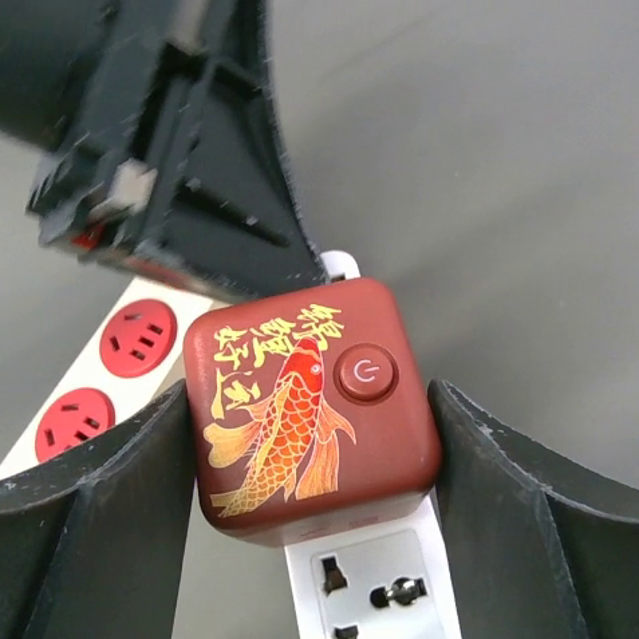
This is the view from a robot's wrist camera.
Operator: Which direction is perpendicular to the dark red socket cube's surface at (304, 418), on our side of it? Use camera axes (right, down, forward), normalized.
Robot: [-0.03, -0.36, -0.93]
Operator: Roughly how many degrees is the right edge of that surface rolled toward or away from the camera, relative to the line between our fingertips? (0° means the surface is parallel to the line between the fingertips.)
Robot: Toward the camera by 1°
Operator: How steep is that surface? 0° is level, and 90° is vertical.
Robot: 15°
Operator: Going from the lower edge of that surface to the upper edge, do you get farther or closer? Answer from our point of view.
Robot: Farther
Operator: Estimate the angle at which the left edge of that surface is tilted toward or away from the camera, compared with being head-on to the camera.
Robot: Away from the camera by 3°
